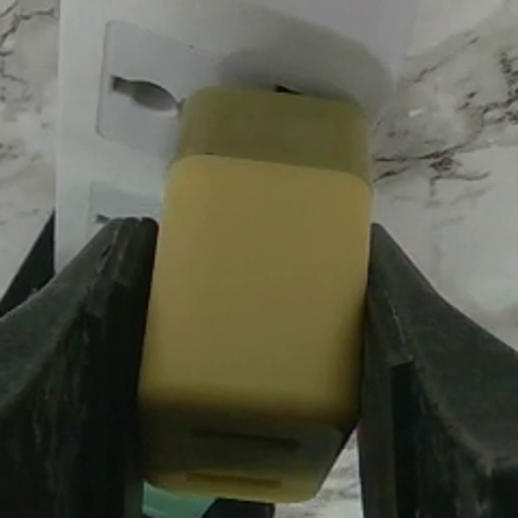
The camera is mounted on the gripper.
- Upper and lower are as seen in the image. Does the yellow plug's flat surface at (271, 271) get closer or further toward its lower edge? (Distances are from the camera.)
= closer
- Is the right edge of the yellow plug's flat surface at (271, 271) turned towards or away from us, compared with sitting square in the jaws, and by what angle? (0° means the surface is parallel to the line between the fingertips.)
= 6 degrees away from us
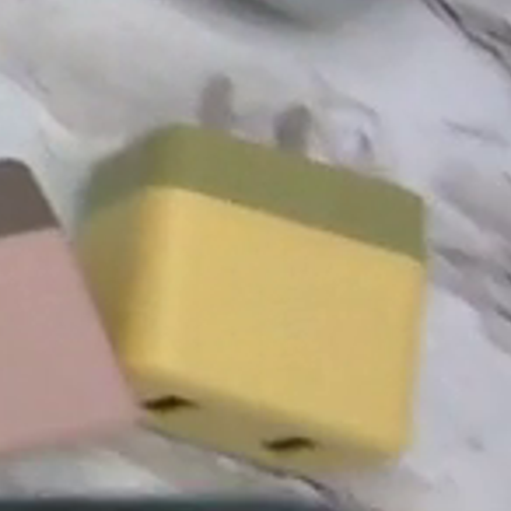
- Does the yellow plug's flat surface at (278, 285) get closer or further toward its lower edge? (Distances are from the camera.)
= closer
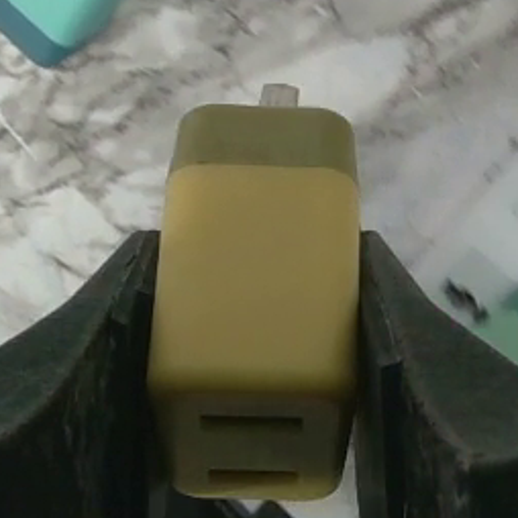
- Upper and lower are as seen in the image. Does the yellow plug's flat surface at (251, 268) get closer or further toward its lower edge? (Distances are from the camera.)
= closer
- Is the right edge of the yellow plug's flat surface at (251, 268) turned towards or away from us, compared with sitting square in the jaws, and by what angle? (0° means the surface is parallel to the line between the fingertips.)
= 1 degree away from us
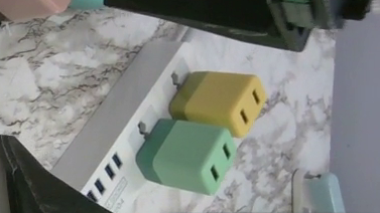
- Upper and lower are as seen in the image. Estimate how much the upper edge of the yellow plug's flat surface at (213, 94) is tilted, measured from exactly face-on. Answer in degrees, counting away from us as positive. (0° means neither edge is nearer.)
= 46
